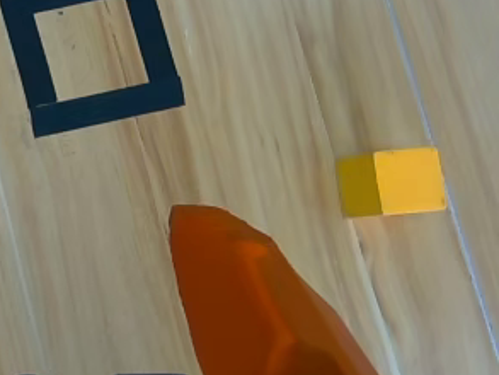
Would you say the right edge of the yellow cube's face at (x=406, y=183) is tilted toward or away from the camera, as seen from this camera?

away

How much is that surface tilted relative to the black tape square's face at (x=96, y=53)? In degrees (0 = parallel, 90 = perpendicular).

1 degree

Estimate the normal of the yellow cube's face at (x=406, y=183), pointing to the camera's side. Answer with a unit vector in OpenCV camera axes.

(0.41, -0.11, -0.90)

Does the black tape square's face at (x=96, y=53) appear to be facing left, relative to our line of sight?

no

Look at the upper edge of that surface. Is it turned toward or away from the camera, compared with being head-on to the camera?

away

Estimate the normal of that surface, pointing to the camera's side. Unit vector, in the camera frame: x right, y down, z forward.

(0.42, -0.11, -0.90)

